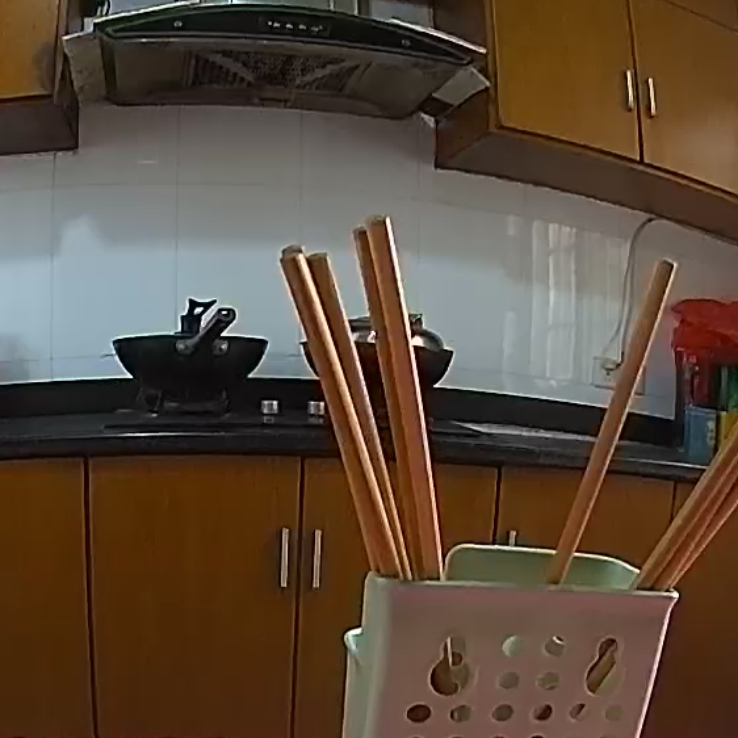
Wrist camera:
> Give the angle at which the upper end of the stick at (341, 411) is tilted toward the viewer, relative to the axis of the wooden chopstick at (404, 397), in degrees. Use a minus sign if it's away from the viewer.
-8
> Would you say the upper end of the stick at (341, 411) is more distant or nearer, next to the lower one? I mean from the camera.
Nearer
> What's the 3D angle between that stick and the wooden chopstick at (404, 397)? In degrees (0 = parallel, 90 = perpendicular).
8°
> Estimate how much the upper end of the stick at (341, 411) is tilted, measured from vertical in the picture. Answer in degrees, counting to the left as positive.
16
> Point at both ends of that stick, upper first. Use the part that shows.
(289, 246) and (387, 578)
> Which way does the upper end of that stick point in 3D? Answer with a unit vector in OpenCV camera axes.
x=-0.23, y=-0.92, z=-0.33
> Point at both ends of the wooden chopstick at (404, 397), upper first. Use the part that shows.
(369, 218) and (431, 579)
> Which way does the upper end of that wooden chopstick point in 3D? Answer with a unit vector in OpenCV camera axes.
x=-0.16, y=-0.88, z=-0.45
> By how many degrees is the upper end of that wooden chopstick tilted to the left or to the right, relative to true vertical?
13° left
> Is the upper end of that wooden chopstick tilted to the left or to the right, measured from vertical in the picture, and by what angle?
10° left
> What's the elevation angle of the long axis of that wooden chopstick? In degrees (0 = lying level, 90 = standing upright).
58°
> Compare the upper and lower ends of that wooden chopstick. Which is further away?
Lower
